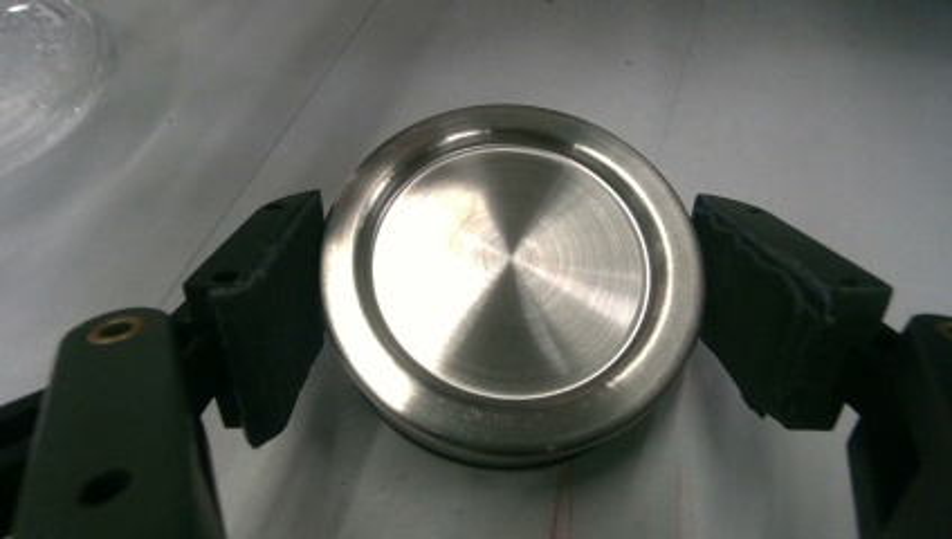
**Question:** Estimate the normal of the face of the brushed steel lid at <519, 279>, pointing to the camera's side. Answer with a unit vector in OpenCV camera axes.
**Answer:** [0.02, -0.38, -0.93]

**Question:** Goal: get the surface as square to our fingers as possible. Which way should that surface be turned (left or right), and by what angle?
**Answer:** Turn it left by 2°.

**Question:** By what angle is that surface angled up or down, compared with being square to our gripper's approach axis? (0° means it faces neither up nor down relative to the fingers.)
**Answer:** Up by 40°.

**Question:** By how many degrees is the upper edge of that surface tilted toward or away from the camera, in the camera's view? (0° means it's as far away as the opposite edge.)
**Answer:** Away by 21°.

